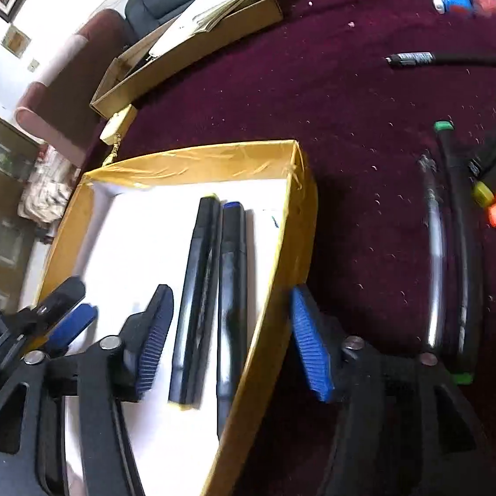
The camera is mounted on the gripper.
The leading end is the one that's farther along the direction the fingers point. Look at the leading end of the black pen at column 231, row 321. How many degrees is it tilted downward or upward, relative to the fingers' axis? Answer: 48° upward
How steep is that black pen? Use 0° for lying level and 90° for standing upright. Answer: 1°
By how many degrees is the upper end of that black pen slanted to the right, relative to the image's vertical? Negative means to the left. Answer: 3
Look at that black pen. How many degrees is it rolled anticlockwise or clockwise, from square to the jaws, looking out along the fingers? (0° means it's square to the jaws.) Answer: 4° clockwise
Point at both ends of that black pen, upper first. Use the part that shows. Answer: column 236, row 202 and column 225, row 438
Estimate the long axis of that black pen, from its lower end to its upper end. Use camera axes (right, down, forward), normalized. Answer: [0.02, -0.93, 0.37]
